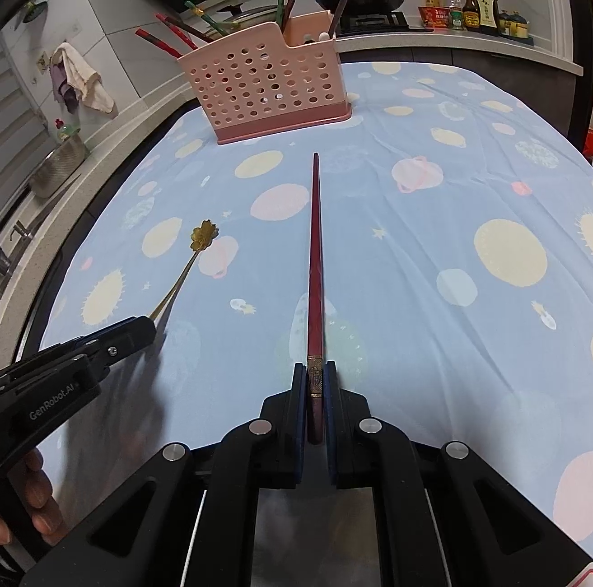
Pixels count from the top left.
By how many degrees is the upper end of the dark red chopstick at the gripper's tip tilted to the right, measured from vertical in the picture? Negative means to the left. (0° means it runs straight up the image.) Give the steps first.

Ends: upper column 315, row 152; lower column 315, row 444
Result: 0

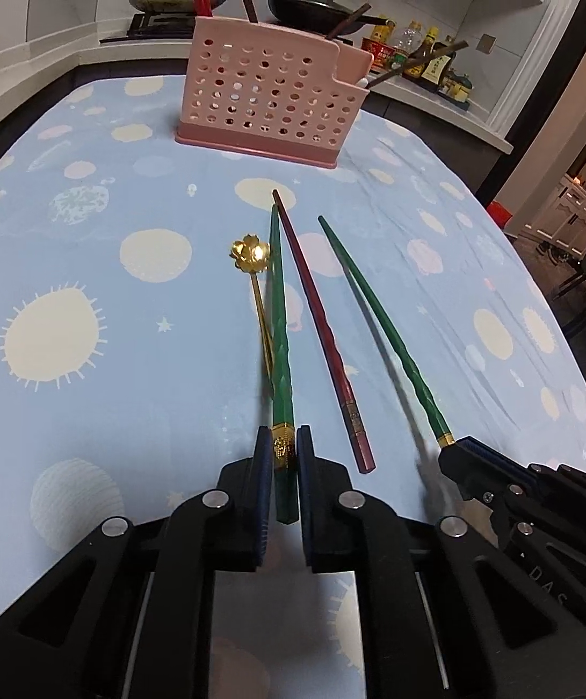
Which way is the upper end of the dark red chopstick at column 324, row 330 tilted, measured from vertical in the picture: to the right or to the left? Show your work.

Ends: upper column 273, row 190; lower column 368, row 472
Result: To the left

